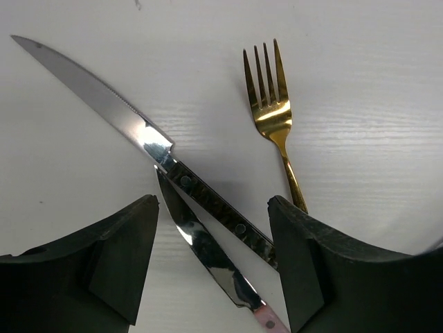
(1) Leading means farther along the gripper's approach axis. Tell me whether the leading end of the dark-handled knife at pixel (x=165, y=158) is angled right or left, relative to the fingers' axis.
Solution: Left
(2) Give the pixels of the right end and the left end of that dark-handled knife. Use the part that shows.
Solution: (x=281, y=264) and (x=22, y=26)
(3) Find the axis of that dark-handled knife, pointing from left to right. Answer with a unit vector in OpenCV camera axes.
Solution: (0.73, 0.68, 0.06)
